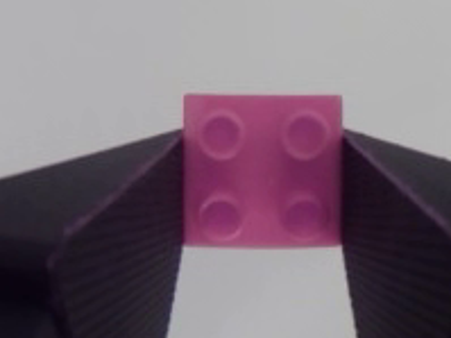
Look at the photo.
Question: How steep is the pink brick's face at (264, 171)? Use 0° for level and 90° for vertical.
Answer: 14 deg.

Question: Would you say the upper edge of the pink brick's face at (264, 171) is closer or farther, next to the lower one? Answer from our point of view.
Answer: Closer.

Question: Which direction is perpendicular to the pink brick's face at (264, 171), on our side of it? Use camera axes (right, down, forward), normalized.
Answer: (-0.08, 0.16, -0.98)

